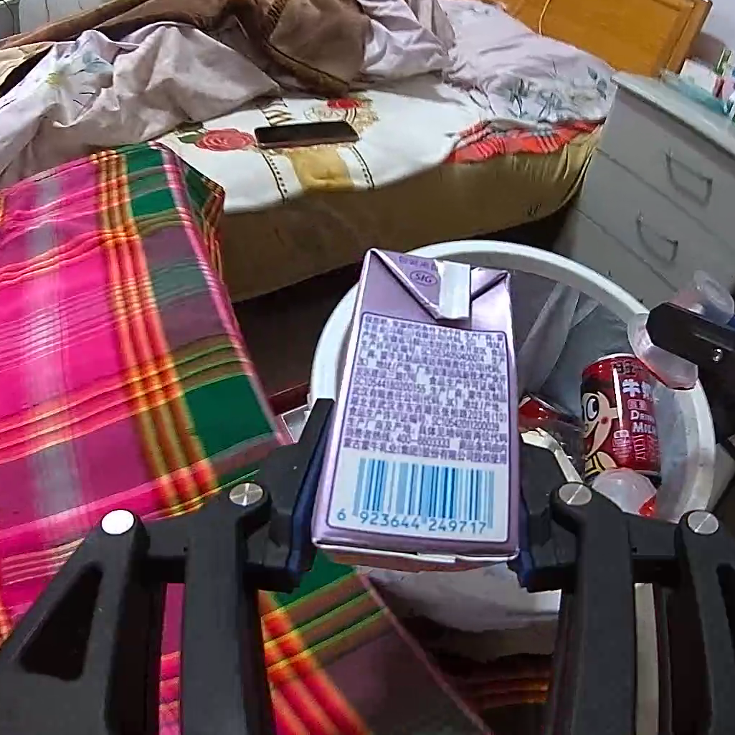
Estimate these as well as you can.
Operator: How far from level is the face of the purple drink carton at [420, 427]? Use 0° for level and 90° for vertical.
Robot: 9 degrees
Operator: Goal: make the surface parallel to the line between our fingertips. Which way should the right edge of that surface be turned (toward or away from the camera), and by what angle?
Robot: turn it 6 degrees toward the camera
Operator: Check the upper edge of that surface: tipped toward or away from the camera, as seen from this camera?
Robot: away
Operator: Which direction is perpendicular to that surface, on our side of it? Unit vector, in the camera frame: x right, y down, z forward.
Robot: (0.04, -0.46, -0.89)
